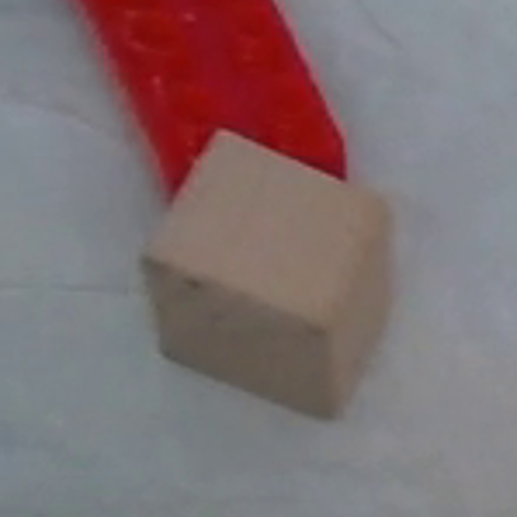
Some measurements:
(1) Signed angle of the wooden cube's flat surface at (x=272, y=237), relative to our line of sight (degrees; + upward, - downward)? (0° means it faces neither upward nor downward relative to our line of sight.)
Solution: 35
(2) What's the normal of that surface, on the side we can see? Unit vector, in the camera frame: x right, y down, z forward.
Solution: (0.00, -0.56, -0.83)
